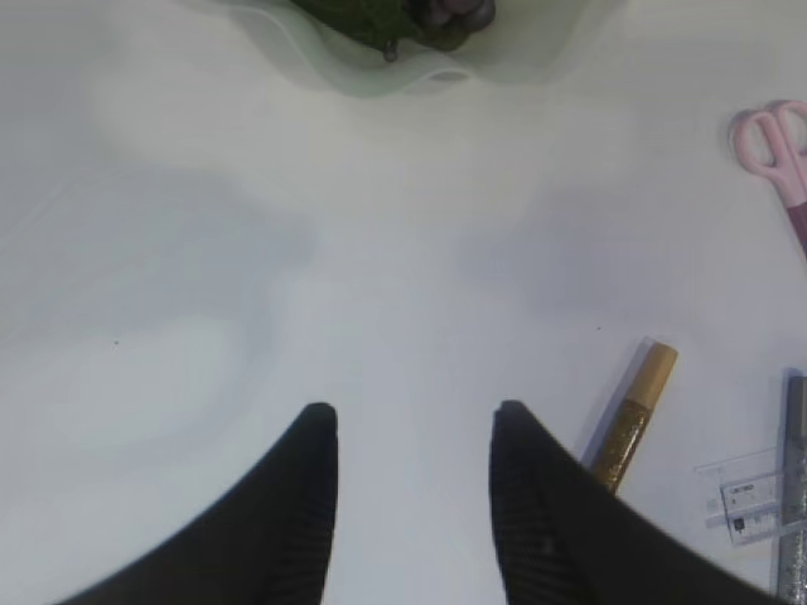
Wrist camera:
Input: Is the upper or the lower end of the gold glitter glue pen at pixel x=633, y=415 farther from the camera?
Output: upper
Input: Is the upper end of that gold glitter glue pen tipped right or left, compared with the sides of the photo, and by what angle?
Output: 25° right
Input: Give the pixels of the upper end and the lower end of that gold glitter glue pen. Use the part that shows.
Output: x=665, y=345 and x=601, y=486
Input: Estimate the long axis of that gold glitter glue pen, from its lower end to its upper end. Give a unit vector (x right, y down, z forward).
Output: [0.48, -0.86, 0.16]
